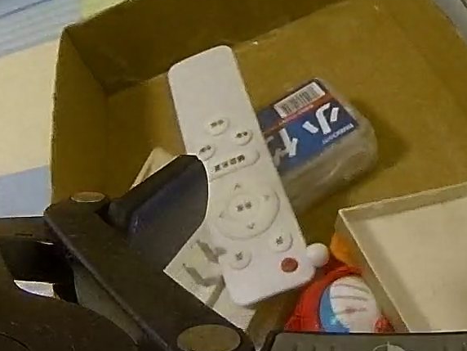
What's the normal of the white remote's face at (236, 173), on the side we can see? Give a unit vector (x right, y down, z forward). (-0.32, -0.49, -0.82)
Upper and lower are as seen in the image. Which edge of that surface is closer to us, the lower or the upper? The lower edge.
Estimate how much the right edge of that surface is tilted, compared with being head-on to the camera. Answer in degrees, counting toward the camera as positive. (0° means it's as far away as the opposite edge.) 21
